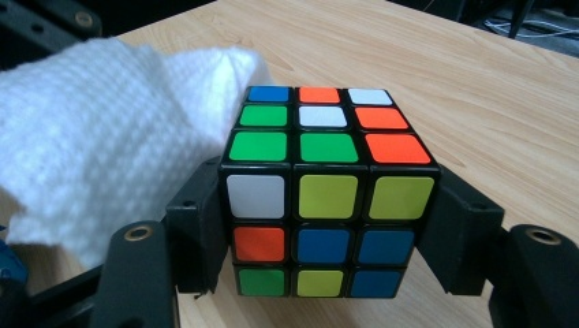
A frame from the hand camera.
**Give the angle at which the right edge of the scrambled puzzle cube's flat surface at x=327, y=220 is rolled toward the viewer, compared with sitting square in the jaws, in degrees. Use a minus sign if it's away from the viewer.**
0

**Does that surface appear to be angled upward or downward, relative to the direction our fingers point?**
down

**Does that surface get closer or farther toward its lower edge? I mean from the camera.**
farther

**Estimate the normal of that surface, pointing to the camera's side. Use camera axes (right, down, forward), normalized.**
x=0.00, y=0.56, z=-0.83

